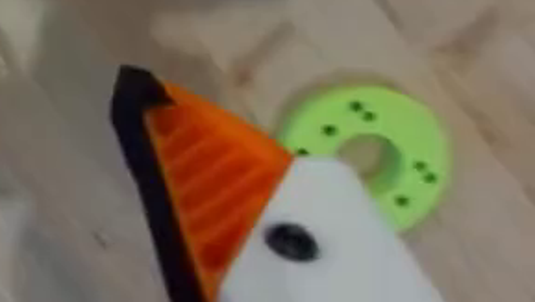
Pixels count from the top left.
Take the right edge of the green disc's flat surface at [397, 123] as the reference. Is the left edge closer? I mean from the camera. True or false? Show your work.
Normal (right, down, forward): x=0.27, y=0.25, z=-0.93
Result: True.

